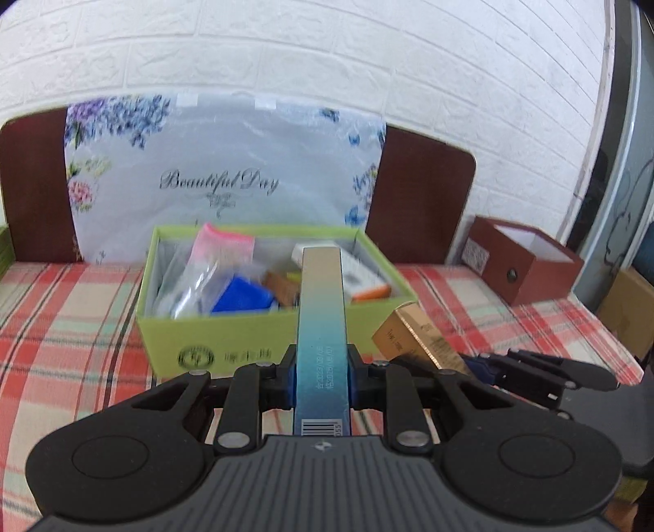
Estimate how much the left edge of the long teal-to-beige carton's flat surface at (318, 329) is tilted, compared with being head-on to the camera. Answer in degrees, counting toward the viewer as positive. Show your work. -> Normal (right, down, forward): [0.08, -0.75, -0.65]
Result: 5
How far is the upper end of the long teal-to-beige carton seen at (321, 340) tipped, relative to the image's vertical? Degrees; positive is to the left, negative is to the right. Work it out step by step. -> Ends: upper (324, 244); lower (319, 436)
Result: -1
